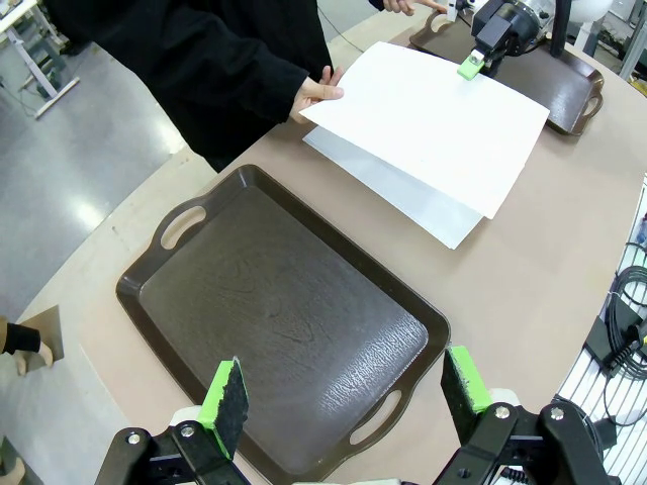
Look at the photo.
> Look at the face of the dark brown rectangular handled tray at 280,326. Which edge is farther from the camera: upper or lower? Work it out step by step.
Normal (right, down, forward): (-0.09, -0.42, -0.90)
Result: Upper.
